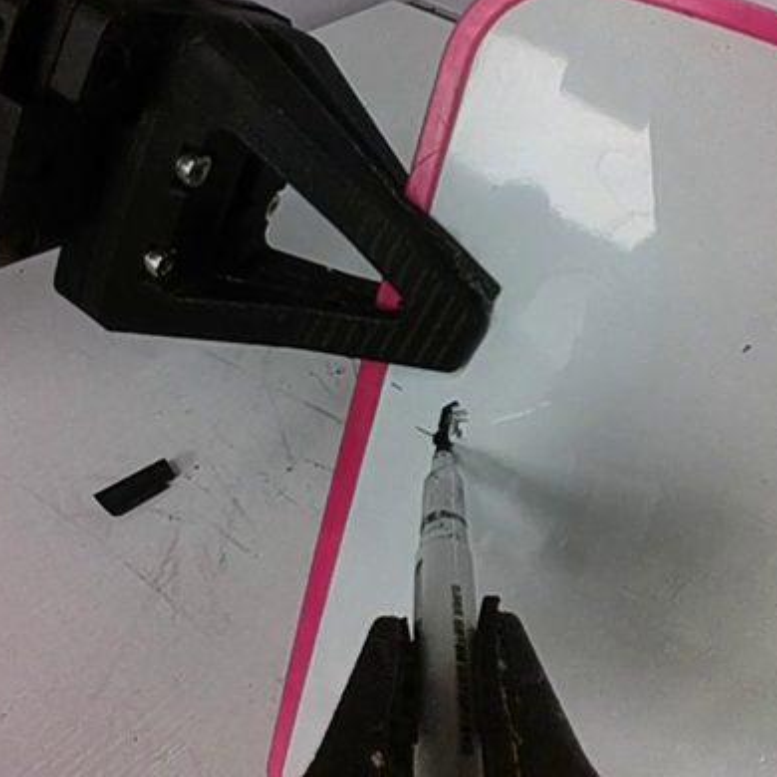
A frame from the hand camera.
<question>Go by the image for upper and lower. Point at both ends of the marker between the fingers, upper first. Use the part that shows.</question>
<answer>[443, 403] and [447, 776]</answer>
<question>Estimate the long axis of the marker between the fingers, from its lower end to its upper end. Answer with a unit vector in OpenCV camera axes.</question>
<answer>x=0.07, y=-0.42, z=0.90</answer>
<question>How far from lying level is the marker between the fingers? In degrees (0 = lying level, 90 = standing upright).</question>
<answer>30 deg.</answer>
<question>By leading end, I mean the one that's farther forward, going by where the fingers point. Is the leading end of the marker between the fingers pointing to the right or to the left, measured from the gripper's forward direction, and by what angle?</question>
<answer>0 deg.</answer>
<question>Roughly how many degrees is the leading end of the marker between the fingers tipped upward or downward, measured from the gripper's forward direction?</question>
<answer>9 deg down.</answer>
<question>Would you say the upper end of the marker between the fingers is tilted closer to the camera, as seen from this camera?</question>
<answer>No.</answer>
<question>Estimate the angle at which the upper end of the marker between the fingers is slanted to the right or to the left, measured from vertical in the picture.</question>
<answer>1 deg left.</answer>
